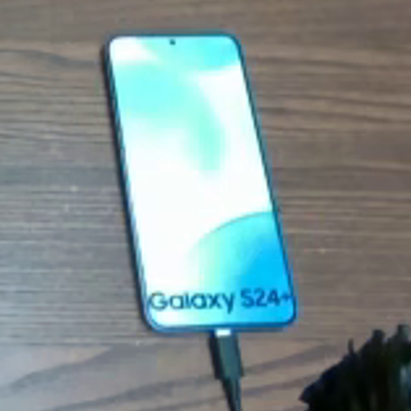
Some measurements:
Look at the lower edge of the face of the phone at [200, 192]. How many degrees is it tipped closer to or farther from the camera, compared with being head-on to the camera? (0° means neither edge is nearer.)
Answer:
closer to the camera by 17 degrees
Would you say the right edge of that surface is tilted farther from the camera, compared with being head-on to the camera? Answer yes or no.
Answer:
yes
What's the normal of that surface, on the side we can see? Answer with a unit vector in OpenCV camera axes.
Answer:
(0.36, -0.26, -0.90)
